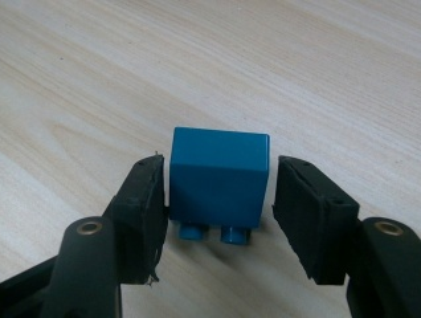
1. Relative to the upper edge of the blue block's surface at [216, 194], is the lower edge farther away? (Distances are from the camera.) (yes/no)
yes
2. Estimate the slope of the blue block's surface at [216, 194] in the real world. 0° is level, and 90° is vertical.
40 deg
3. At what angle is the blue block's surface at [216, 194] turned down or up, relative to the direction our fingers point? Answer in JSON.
{"direction": "down", "degrees": 2}
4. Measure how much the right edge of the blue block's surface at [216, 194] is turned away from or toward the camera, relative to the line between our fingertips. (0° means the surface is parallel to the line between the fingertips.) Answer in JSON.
{"direction": "toward", "degrees": 5}
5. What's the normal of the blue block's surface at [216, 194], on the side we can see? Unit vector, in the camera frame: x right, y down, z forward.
[-0.03, 0.35, -0.94]
